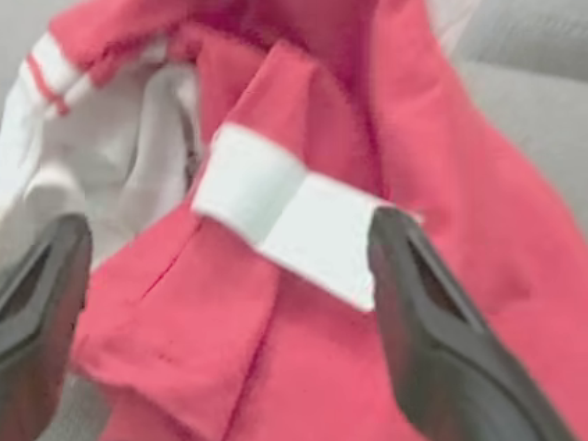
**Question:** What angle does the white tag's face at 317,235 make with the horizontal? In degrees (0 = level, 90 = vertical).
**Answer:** 24°

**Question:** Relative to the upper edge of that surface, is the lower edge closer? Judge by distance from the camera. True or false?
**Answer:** true

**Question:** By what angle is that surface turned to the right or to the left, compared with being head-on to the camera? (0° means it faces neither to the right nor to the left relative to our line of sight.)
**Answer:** to the left by 13°

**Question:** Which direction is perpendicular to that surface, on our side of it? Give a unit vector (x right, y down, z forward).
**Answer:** (-0.23, -0.46, -0.85)

